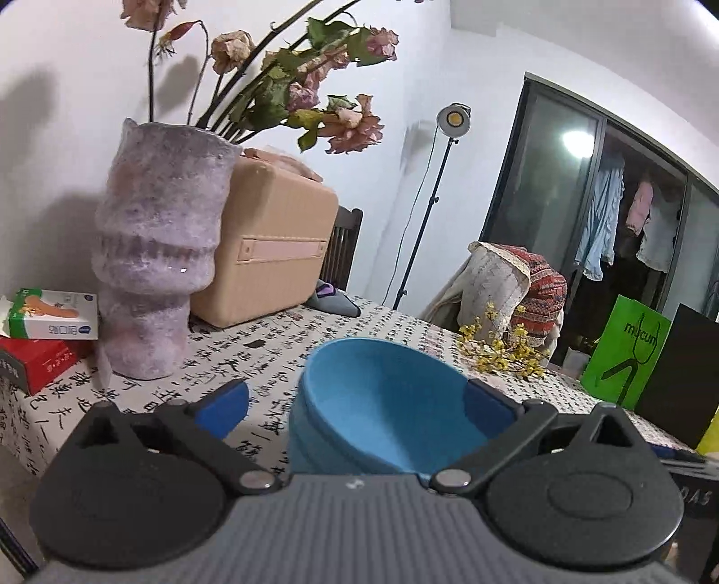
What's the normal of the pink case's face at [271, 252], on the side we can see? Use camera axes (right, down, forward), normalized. (0.90, 0.35, -0.26)
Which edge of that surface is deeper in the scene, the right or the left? right
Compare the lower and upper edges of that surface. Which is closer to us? upper
